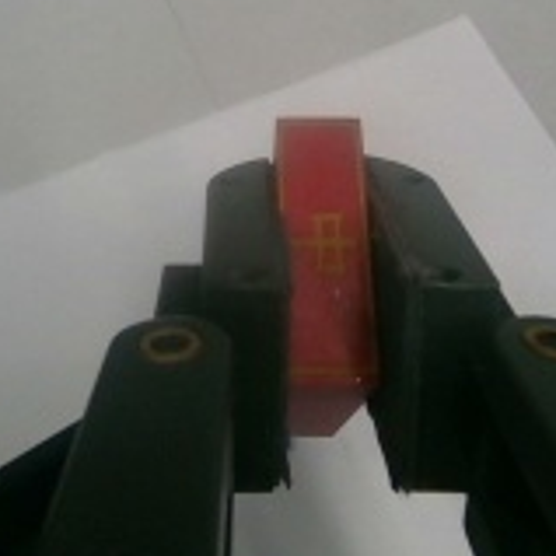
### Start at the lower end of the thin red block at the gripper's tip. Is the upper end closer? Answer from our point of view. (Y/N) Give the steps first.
Ends: upper x=319, y=115; lower x=338, y=435
Axis, lower to upper (right, down, forward): [-0.02, -0.93, 0.36]
Result: N

